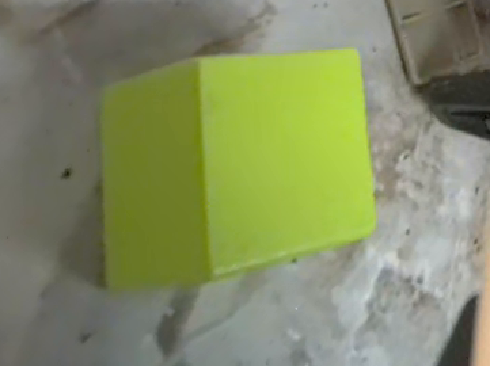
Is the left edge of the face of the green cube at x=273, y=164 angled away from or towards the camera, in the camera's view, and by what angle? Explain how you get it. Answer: Normal (right, down, forward): (0.54, -0.08, -0.84)
Result: towards by 34°
